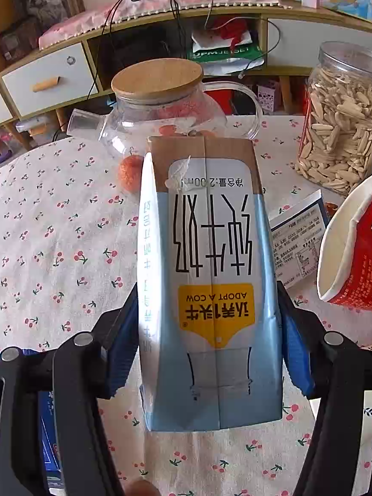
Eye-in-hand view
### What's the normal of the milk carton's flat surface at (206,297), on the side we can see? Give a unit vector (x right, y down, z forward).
[0.07, -0.23, -0.97]

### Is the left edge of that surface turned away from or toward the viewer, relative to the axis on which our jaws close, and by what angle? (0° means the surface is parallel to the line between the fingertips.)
8° toward the viewer

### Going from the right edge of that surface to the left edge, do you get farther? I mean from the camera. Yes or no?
no

